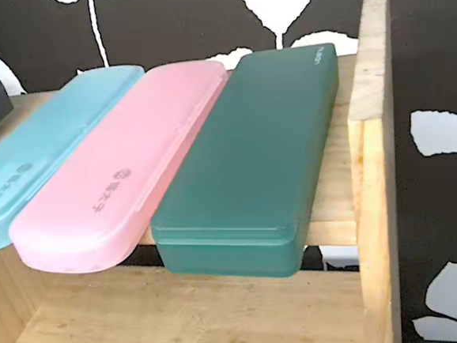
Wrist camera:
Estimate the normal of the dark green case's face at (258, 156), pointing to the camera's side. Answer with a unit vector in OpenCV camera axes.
x=-0.18, y=-0.83, z=-0.52
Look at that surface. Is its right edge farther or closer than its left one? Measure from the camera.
closer
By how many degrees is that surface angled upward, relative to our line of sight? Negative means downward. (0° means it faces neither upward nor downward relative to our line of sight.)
59
